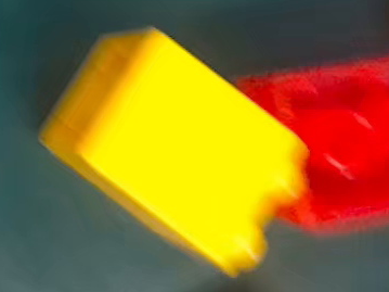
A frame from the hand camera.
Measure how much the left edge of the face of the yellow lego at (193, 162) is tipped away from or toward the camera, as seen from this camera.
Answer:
Toward by 24 degrees
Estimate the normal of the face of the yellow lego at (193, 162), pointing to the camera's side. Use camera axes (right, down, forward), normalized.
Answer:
(0.41, 0.13, -0.91)
